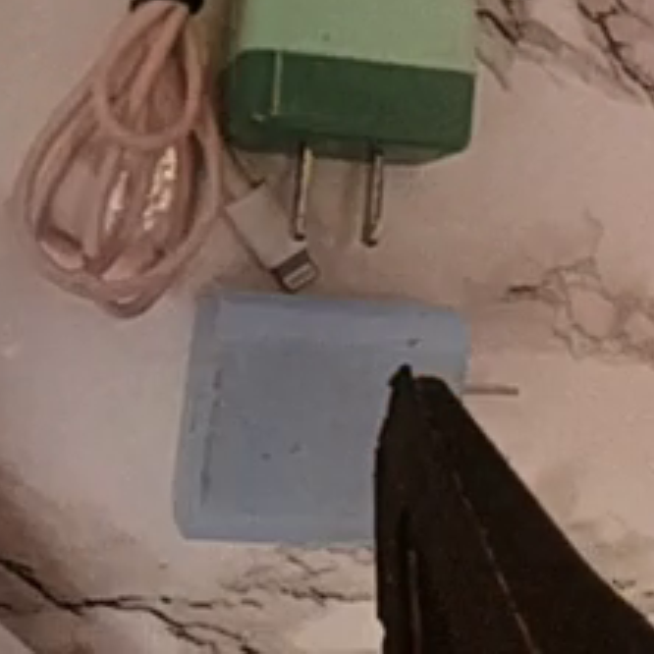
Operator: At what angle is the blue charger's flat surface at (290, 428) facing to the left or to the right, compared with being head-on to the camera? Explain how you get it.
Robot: Normal (right, down, forward): [0.25, 0.06, -0.97]
Result: 13° right.
